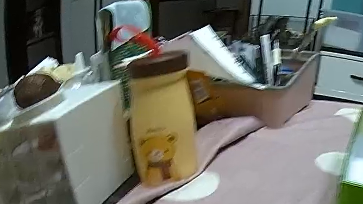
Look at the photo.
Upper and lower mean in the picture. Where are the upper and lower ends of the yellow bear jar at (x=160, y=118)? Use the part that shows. (x=156, y=53) and (x=169, y=183)
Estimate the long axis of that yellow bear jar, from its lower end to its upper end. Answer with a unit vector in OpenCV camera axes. (-0.12, -0.97, -0.19)
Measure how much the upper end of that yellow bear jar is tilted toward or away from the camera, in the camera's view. 14 degrees toward the camera
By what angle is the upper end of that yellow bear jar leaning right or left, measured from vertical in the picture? 6 degrees left
